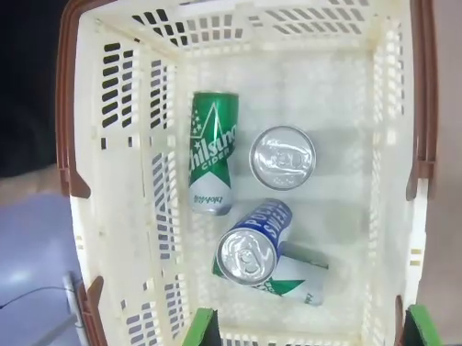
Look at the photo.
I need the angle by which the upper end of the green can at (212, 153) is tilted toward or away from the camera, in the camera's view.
Toward the camera by 4 deg.
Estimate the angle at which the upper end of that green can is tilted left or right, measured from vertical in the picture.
Right by 2 deg.
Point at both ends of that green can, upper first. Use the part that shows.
(215, 92) and (211, 215)
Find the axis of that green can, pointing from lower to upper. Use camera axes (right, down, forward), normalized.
(0.03, -0.99, -0.12)
